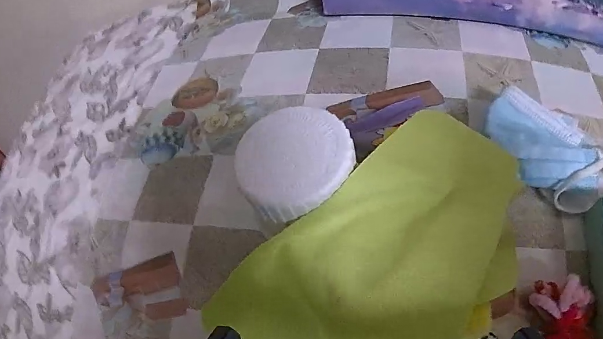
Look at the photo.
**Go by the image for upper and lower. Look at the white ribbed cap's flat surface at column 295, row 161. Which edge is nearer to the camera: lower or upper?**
The lower edge

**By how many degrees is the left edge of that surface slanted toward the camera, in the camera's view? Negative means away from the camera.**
-16

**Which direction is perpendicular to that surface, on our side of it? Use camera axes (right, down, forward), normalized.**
(-0.22, -0.51, -0.83)

